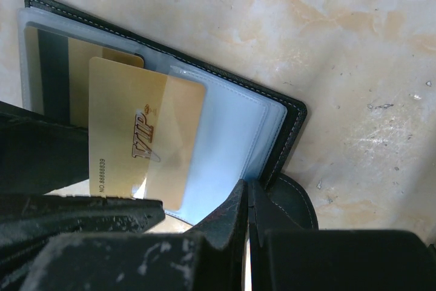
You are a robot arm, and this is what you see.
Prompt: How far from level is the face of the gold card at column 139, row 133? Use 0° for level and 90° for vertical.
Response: 17 degrees

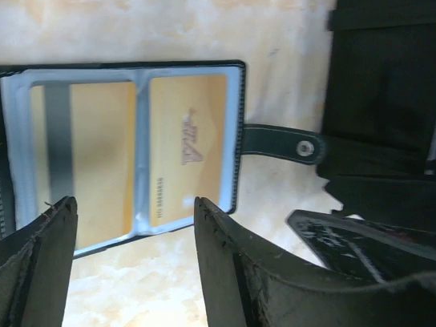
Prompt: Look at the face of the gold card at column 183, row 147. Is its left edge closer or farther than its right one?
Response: Closer

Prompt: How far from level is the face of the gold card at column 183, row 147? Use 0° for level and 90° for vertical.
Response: 1 degree

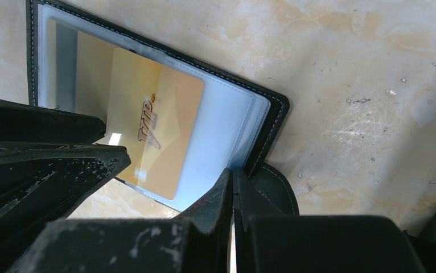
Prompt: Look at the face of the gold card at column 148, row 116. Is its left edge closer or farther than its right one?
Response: Farther

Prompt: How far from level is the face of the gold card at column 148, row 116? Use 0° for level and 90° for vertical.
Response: 4 degrees

